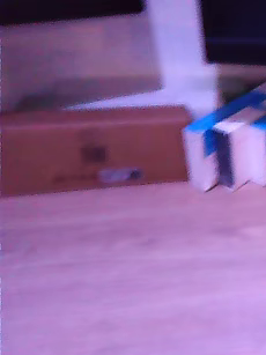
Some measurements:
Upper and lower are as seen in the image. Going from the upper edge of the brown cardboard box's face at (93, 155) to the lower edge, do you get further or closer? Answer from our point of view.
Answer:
further
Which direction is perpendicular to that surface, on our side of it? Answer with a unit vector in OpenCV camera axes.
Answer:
(0.02, 0.52, -0.85)
